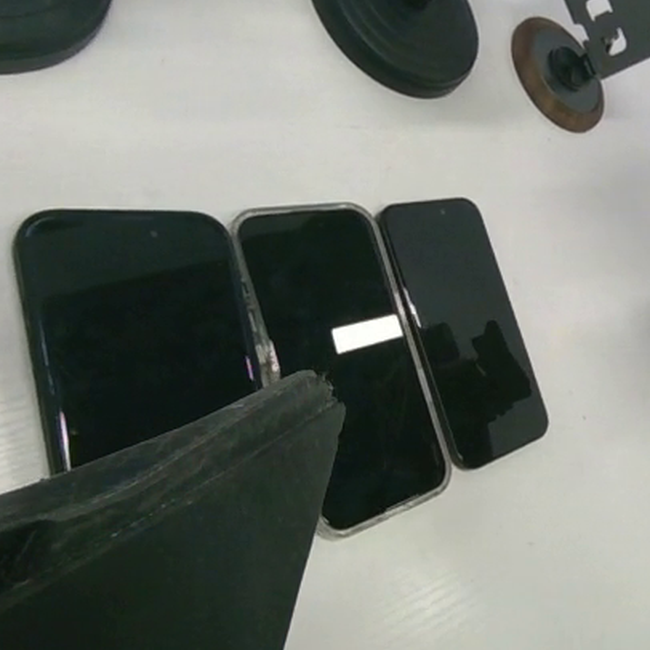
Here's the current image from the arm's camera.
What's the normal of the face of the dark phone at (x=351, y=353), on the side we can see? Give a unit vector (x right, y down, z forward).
x=0.45, y=-0.25, z=-0.85
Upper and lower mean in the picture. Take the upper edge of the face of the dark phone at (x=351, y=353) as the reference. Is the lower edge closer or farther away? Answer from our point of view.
closer
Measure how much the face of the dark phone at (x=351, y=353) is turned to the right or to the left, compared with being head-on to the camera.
to the right by 30°
